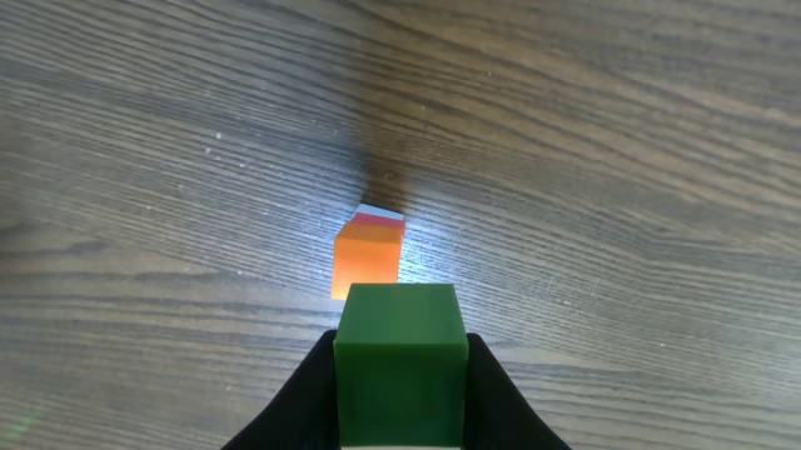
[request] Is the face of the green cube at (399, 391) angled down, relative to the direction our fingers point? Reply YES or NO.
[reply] NO
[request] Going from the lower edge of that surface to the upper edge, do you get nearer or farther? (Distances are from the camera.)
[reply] Nearer
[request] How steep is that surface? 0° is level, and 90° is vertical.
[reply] 3°
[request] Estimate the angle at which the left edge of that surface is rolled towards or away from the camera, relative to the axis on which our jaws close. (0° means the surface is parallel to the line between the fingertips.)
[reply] Towards the camera by 1°
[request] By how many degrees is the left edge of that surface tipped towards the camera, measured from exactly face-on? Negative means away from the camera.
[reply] 0
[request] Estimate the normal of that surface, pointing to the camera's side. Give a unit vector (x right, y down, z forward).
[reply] [0.01, 0.20, -0.98]
